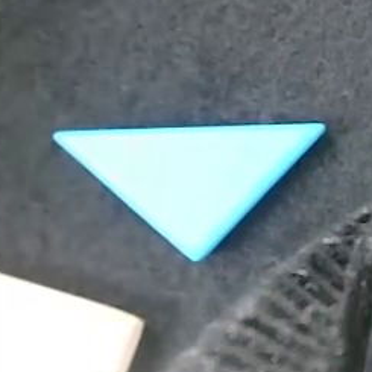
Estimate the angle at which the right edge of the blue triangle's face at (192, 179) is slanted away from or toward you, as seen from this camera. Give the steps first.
Normal (right, down, forward): x=-0.22, y=0.00, z=-0.97
Result: 13 degrees toward me
